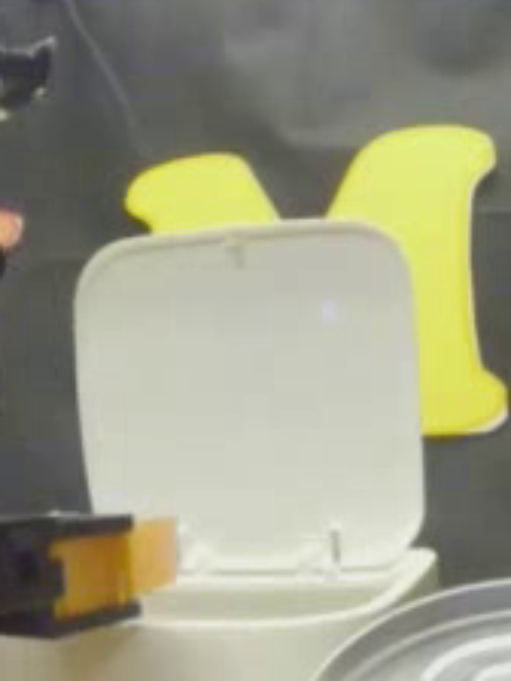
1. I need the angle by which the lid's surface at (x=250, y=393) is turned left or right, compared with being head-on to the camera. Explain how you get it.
Normal (right, down, forward): [-0.33, -0.01, -0.95]
Result: 19° left
